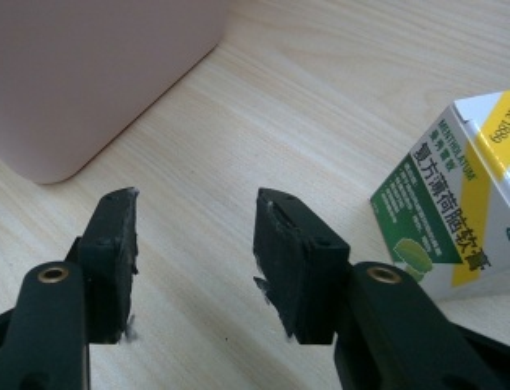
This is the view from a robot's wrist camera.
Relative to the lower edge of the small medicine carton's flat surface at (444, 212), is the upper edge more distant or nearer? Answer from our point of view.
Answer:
Nearer
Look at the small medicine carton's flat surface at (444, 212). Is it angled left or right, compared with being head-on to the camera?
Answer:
Left
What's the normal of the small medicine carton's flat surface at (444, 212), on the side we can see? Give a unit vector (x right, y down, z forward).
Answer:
(-0.97, 0.14, -0.18)
